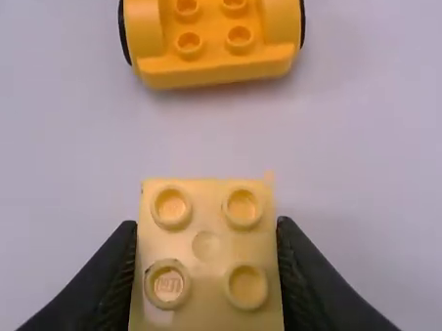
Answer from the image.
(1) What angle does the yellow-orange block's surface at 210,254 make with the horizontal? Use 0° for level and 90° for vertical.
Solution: 5°.
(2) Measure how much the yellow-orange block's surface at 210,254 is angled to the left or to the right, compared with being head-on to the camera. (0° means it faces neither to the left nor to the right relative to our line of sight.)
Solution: 1° right.
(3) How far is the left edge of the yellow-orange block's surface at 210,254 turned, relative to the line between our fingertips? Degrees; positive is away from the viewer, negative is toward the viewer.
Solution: 0
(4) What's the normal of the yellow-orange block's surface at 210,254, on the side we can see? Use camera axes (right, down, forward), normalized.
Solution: [0.03, -0.33, -0.94]
